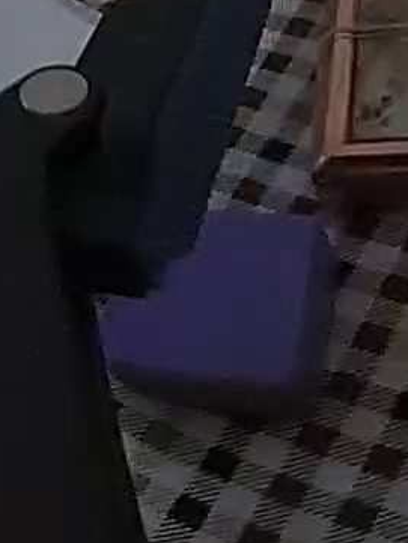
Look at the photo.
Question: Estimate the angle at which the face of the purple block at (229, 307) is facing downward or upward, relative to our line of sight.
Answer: up by 22 deg

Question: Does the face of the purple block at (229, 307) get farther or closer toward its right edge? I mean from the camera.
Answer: closer

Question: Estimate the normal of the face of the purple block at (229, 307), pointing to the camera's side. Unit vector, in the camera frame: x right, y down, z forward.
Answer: x=-0.27, y=-0.39, z=-0.88

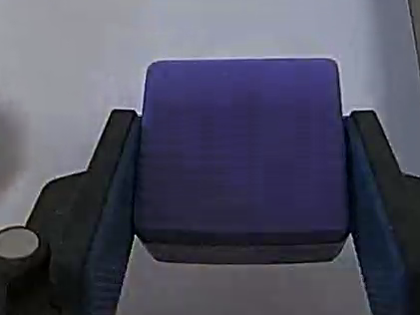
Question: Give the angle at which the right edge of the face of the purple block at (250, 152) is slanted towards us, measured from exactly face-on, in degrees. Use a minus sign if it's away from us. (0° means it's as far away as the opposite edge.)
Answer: 4

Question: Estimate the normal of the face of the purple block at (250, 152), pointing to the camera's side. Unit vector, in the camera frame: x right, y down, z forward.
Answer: x=-0.13, y=-0.27, z=-0.95

